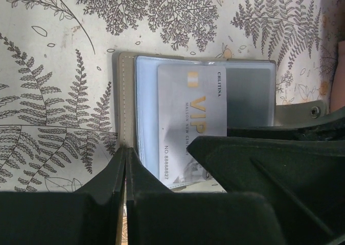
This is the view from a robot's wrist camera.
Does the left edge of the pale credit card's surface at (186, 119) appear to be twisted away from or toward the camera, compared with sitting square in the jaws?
toward the camera
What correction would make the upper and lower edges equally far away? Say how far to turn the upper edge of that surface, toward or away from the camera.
turn it away from the camera by 3 deg
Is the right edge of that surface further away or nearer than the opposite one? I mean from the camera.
further away
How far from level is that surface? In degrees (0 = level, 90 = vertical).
8 deg
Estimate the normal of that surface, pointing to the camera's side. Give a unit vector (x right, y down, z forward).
[0.50, 0.06, -0.86]
